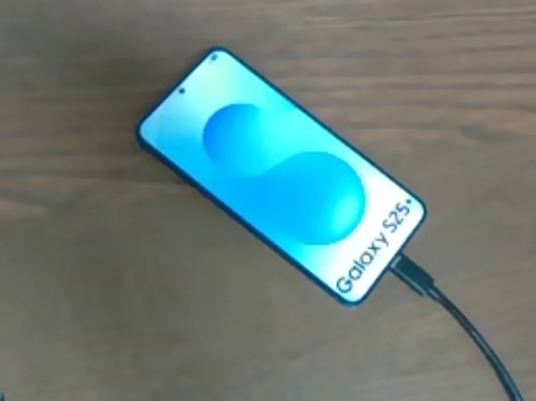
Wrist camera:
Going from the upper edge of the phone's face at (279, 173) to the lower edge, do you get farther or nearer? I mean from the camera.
nearer
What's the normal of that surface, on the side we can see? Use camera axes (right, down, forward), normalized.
(0.05, -0.30, -0.95)
